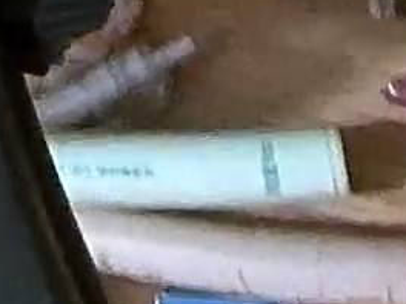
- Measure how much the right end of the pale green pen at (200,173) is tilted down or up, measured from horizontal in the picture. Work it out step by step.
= Ends: right (348,166); left (52,169)
Result: up by 1 degree
